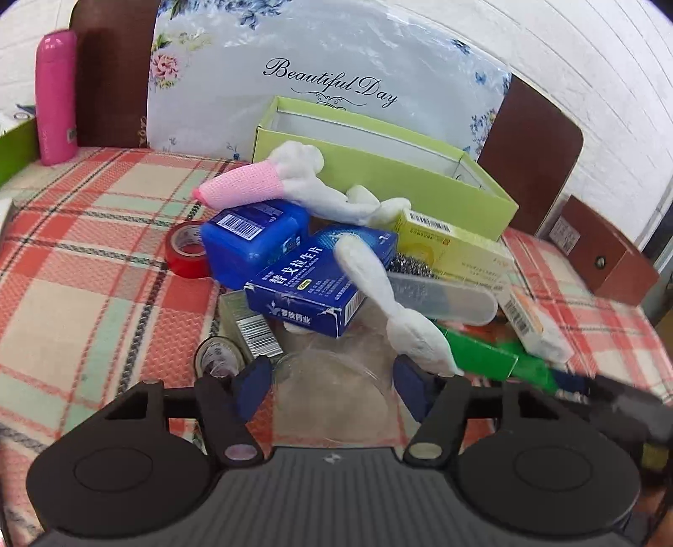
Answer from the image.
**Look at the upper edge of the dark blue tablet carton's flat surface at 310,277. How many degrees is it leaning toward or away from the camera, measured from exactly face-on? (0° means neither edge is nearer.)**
56° away

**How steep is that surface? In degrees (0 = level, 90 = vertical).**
17°

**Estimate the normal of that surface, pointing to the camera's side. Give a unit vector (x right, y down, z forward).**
(0.03, -0.83, -0.55)

